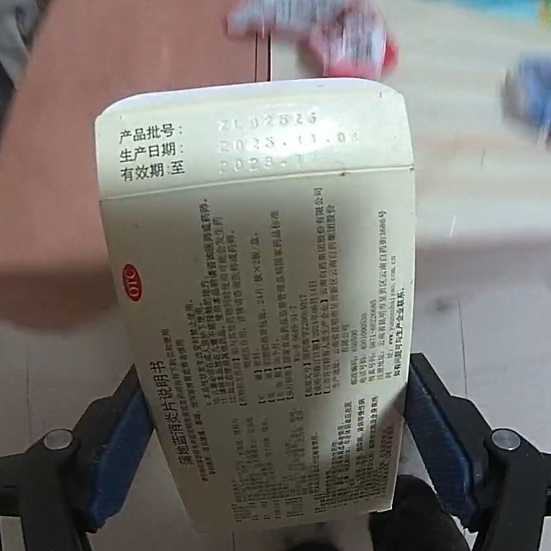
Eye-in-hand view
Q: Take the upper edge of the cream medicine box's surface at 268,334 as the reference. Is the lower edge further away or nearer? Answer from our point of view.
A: Further away
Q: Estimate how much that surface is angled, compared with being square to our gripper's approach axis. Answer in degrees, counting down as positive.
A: 2
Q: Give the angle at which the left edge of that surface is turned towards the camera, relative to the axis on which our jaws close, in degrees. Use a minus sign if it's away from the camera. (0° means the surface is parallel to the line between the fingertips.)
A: 7
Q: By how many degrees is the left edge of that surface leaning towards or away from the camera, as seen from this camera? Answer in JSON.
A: {"direction": "towards", "degrees": 6}
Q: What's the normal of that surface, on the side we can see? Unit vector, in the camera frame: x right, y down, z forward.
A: (0.11, 0.35, -0.93)
